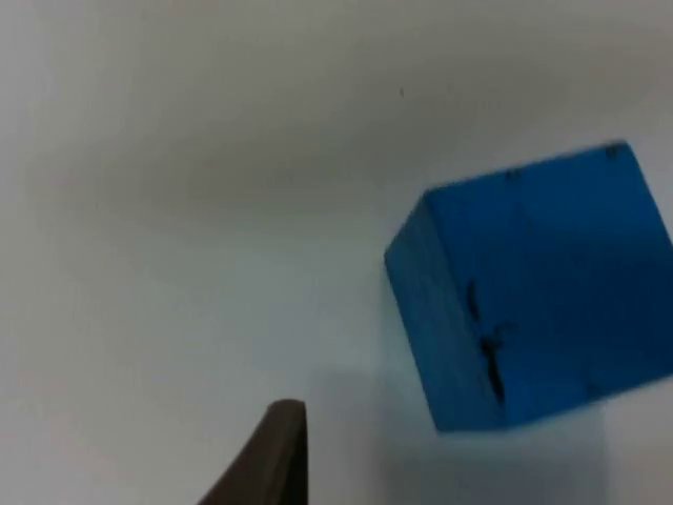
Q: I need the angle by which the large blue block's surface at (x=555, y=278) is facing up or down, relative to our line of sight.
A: Up by 15°.
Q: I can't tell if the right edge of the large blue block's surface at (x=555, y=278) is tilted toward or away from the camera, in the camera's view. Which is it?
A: Away.
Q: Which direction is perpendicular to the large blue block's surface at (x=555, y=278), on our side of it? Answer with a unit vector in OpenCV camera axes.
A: (0.10, -0.28, -0.96)
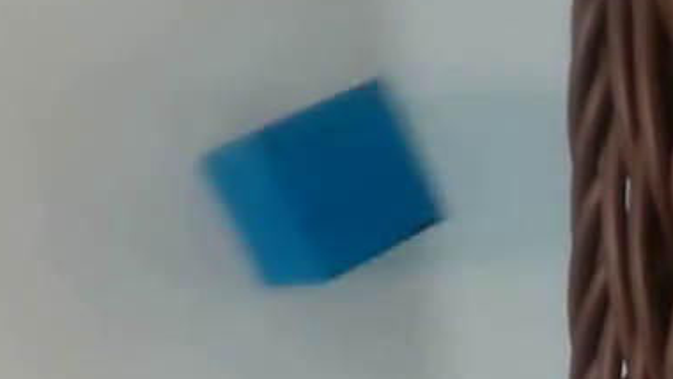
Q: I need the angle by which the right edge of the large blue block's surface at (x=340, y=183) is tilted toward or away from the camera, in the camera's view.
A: Away by 25°.
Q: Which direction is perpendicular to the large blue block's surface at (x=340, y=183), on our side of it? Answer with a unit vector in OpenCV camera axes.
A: (0.41, -0.14, -0.90)
